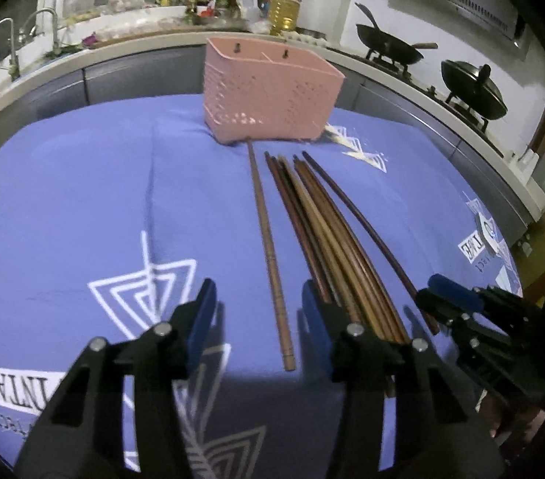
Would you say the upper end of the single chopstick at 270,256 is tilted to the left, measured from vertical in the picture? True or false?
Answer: true
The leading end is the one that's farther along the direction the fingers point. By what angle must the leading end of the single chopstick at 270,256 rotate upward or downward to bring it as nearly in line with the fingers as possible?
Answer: turn it downward by 40 deg
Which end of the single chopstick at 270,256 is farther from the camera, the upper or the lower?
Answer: the upper end
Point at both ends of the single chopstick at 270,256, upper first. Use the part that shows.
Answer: 249,141 and 290,371
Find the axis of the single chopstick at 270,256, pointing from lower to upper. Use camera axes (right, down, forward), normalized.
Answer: (-0.16, -0.83, 0.53)
